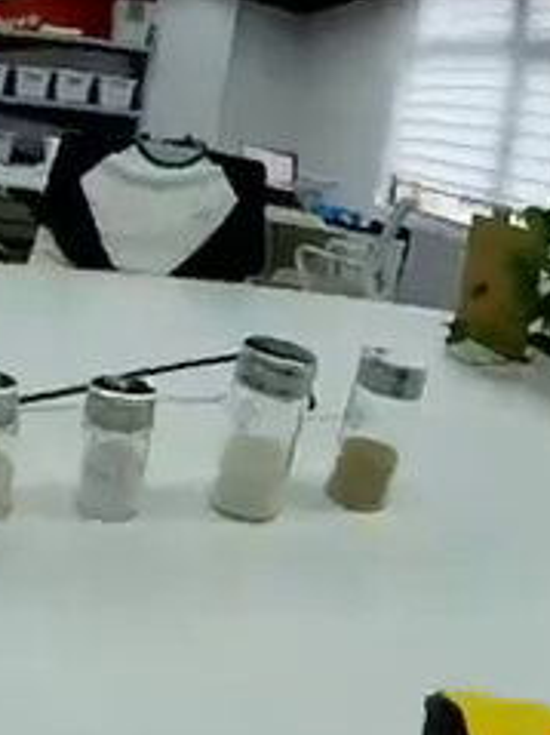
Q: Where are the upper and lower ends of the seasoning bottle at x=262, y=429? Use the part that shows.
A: x=283, y=340 and x=238, y=518
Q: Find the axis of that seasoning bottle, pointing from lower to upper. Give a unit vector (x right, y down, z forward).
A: [0.23, -0.93, -0.28]
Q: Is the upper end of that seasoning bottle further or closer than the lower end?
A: closer
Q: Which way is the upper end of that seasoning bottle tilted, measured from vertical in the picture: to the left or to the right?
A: to the right
